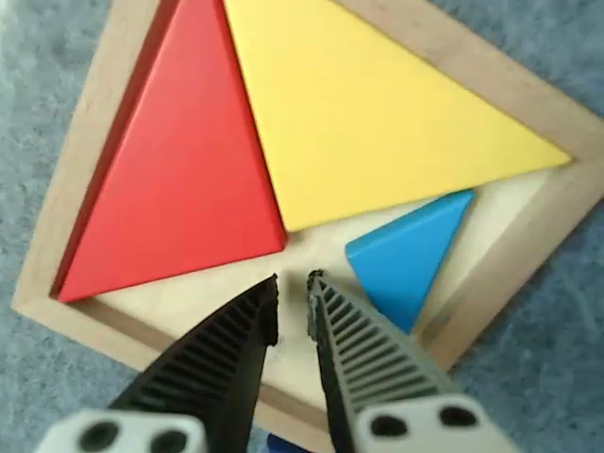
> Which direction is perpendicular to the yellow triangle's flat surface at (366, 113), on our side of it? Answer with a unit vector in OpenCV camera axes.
[-0.08, 0.33, -0.94]
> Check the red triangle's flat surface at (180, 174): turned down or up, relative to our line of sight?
Down.
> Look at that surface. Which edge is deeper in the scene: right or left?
Left.
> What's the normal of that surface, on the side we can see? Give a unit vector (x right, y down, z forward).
[-0.11, 0.32, -0.94]
